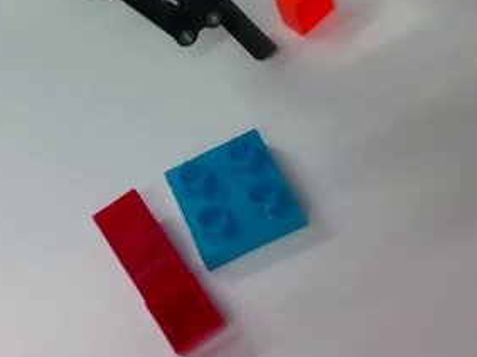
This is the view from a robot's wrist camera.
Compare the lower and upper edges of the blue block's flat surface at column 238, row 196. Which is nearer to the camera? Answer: The lower edge.
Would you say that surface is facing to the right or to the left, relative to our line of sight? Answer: To the left.
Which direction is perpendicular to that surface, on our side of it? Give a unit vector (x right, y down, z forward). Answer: x=-0.21, y=-0.43, z=-0.88
